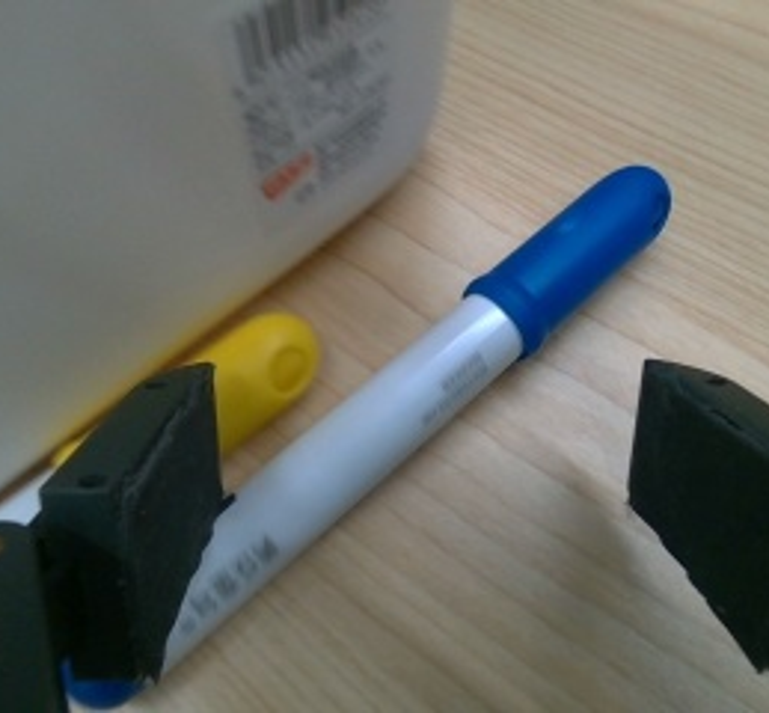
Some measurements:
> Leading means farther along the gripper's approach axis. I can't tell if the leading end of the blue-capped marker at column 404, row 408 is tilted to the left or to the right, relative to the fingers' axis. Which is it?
Right
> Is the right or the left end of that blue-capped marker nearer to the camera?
Left
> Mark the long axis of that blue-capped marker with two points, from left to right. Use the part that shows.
column 142, row 642 and column 661, row 177
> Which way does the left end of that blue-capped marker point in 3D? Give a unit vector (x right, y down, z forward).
[-0.73, 0.63, -0.27]
